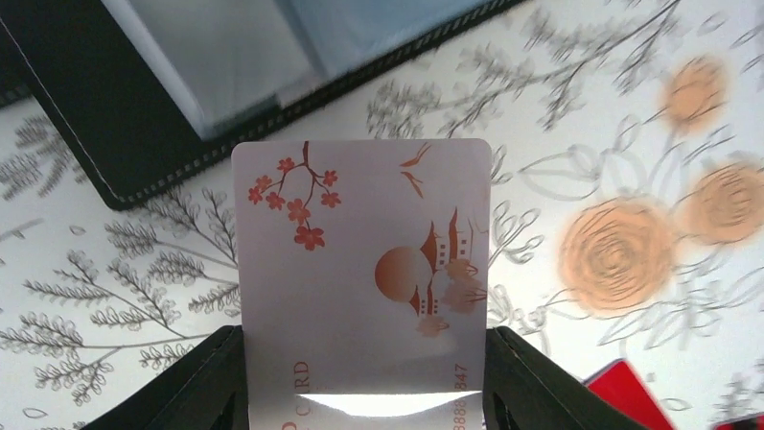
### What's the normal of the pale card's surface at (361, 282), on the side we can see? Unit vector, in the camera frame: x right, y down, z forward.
x=0.07, y=0.19, z=-0.98

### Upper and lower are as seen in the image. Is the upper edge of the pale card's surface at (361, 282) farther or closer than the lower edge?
closer

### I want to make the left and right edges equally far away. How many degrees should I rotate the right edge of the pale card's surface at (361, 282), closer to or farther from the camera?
turn it 1 degree closer to the camera

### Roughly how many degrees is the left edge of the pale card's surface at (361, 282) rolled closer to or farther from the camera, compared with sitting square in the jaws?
2 degrees closer

